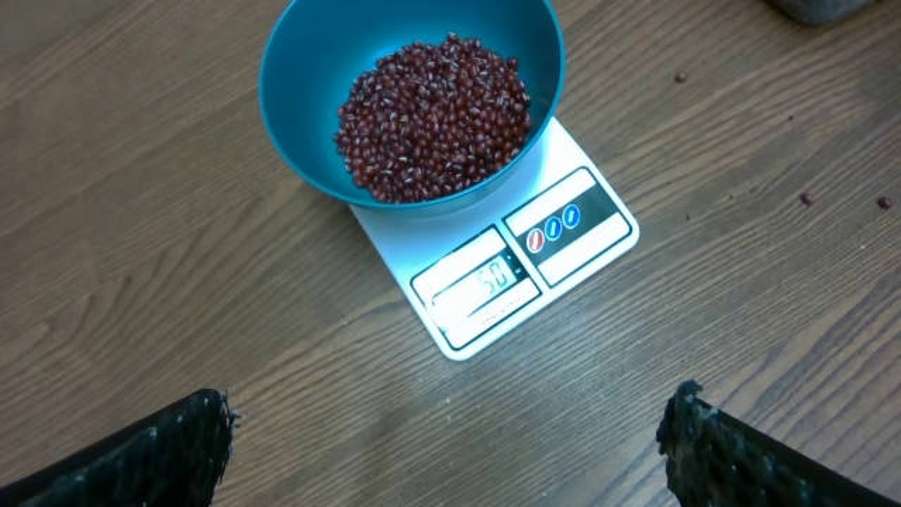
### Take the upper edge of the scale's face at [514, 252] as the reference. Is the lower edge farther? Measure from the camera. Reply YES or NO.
NO

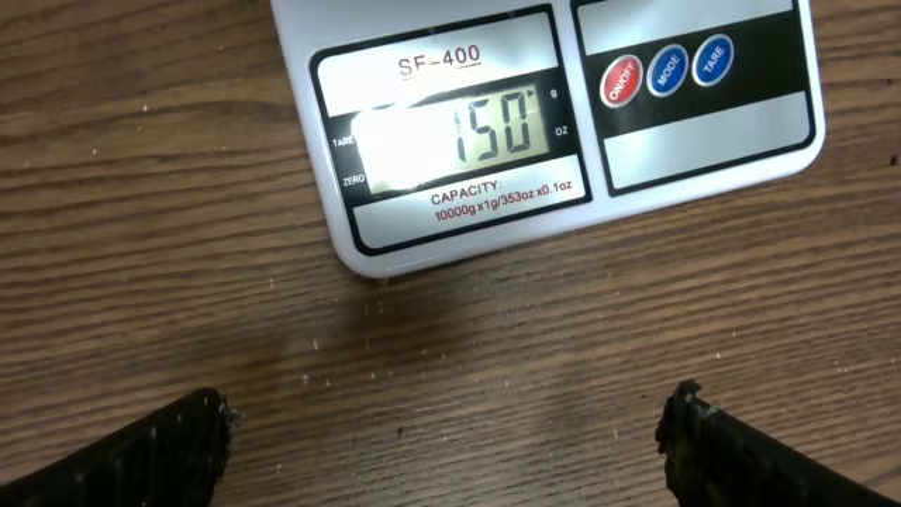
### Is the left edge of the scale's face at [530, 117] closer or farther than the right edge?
closer

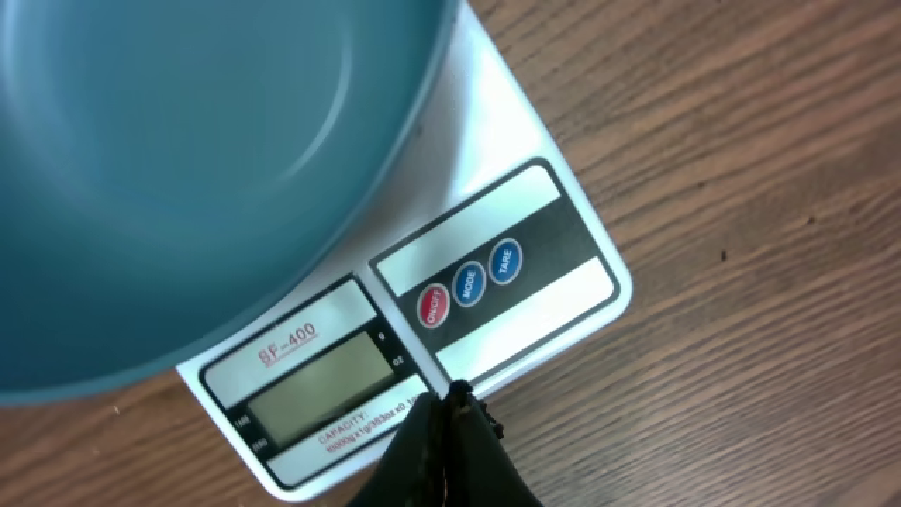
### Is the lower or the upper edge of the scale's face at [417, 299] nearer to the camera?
upper

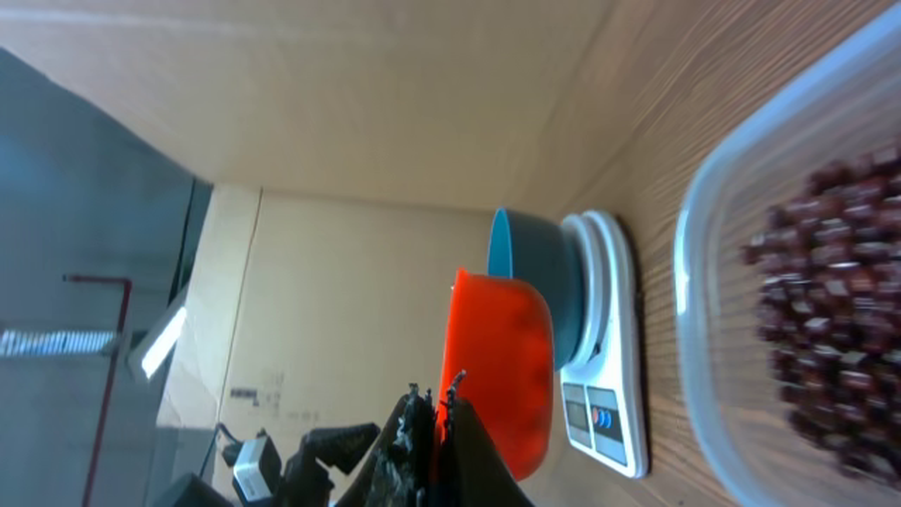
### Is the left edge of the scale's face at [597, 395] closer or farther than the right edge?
farther

